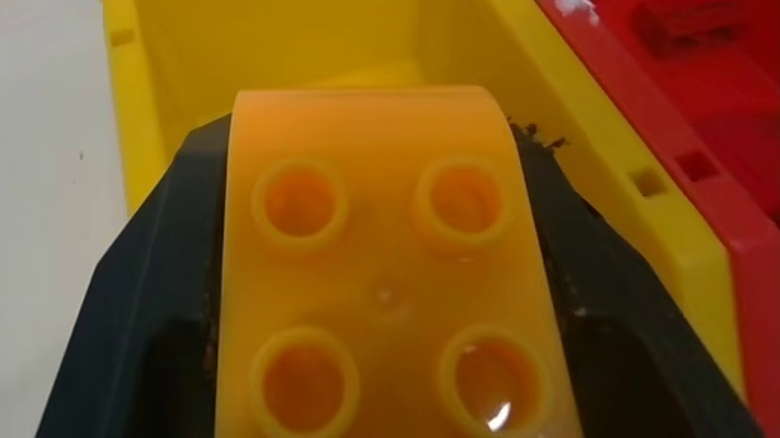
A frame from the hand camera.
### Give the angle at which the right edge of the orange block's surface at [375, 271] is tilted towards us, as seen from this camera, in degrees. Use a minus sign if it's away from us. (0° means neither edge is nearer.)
-6

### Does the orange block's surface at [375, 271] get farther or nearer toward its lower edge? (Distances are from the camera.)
Nearer.

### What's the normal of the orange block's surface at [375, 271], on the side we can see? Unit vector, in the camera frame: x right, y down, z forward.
(0.12, -0.34, -0.93)

